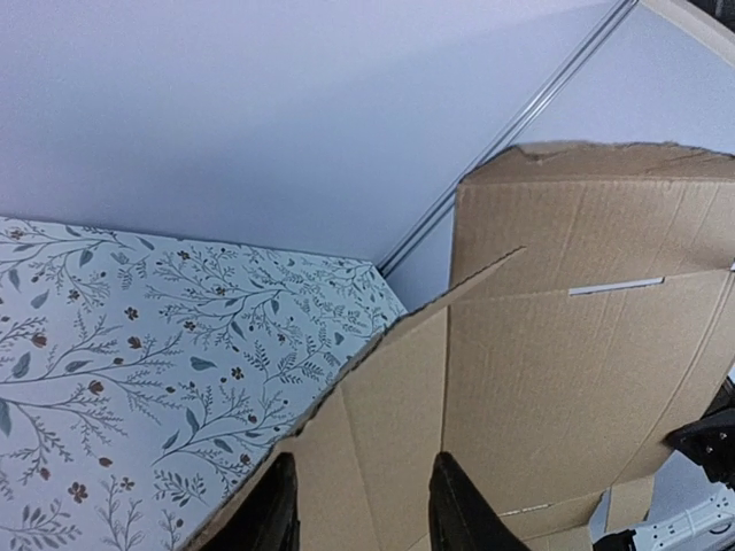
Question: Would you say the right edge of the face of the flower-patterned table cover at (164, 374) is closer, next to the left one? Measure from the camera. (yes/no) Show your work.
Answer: Normal (right, down, forward): [0.62, -0.67, -0.41]
Result: No.

